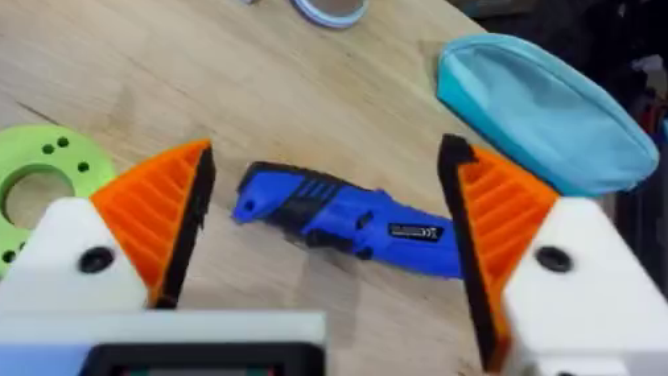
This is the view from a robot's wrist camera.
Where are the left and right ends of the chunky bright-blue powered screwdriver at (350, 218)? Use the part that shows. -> (241, 180) and (465, 257)
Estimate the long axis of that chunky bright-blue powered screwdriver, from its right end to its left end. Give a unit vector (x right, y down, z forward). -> x=-0.89, y=-0.32, z=-0.33
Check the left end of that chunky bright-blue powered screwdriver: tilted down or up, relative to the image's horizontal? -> Up.
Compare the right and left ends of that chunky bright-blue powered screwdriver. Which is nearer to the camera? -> Left.
